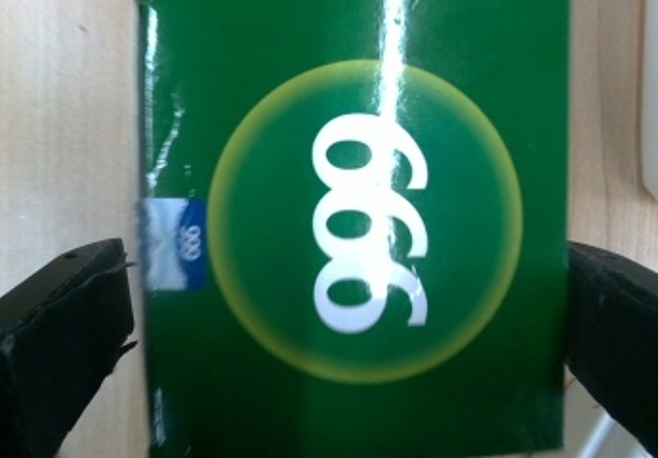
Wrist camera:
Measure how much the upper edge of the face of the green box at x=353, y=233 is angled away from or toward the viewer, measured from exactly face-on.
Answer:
toward by 4°
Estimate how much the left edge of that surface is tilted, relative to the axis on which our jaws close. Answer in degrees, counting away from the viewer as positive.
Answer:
-4
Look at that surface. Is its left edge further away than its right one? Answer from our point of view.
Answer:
no
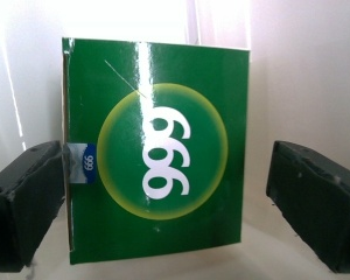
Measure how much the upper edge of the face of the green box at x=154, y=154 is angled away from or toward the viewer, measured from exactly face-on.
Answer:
toward by 7°
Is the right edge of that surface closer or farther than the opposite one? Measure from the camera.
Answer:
farther
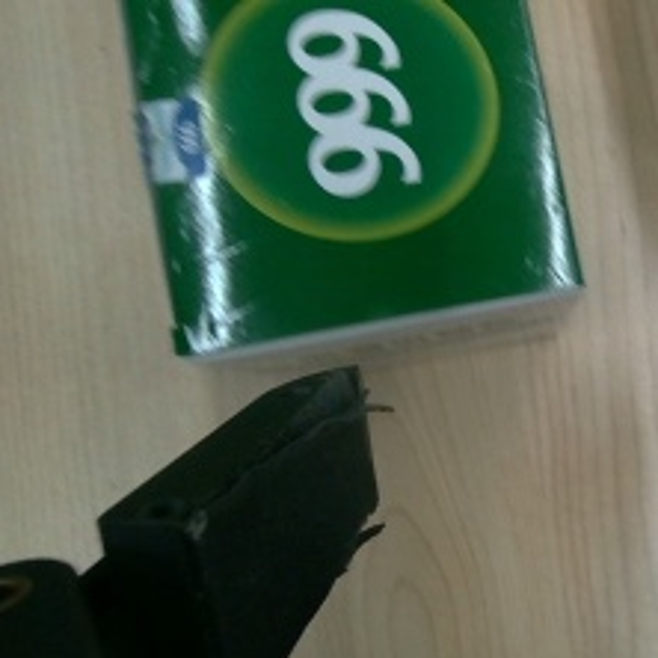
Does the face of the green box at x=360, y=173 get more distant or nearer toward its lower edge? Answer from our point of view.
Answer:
nearer
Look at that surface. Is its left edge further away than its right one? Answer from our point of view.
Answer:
yes
